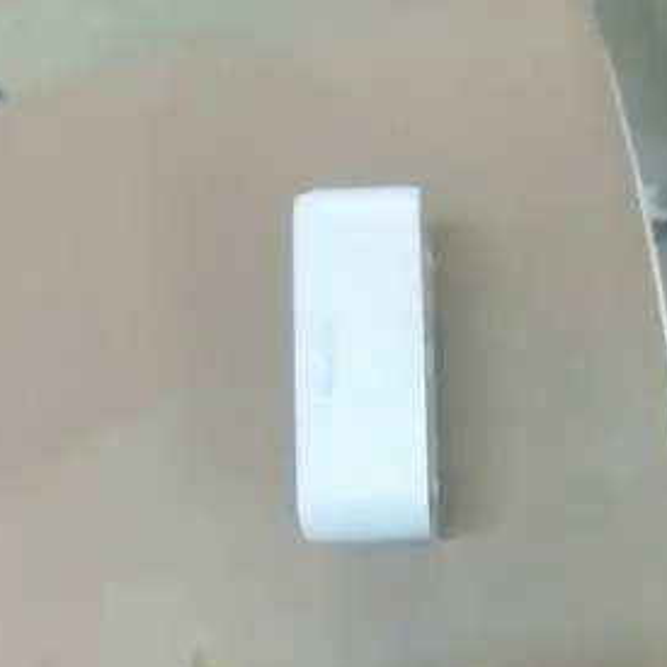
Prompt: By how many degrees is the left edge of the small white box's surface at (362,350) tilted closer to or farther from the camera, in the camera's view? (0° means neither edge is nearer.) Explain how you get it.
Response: Normal (right, down, forward): [-0.16, -0.26, -0.95]
Result: farther by 7 degrees

